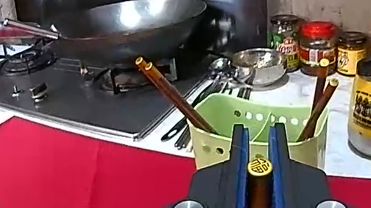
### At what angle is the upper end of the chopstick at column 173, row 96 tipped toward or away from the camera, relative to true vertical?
toward the camera by 22°

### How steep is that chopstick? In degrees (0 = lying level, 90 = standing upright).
56°

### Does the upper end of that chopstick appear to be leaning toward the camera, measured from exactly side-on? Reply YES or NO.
YES

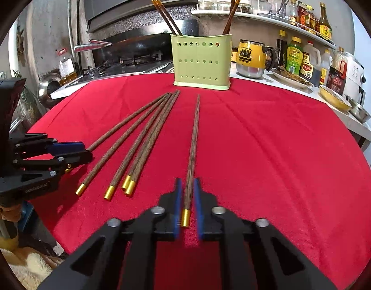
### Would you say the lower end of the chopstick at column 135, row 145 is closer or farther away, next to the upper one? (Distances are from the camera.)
closer

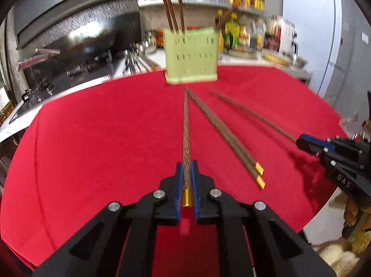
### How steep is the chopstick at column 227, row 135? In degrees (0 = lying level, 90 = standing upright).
0°

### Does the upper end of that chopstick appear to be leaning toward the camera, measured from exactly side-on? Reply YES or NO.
NO

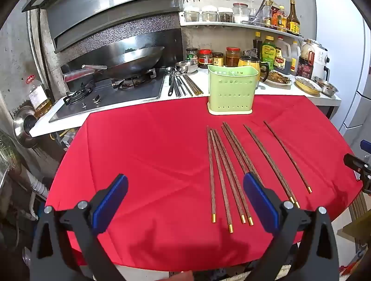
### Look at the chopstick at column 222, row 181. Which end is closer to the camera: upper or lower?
the lower end

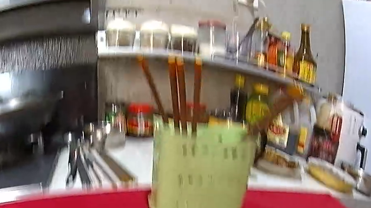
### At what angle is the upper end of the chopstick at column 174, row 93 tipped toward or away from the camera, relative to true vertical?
toward the camera by 33°

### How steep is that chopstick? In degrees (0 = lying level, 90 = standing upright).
57°

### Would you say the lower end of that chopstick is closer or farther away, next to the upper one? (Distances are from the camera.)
farther away

